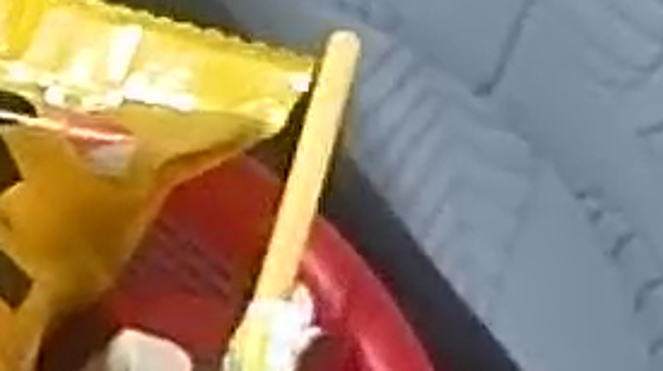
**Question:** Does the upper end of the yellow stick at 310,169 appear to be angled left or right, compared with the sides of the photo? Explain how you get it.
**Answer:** Ends: upper 348,31; lower 271,306
Result: Right

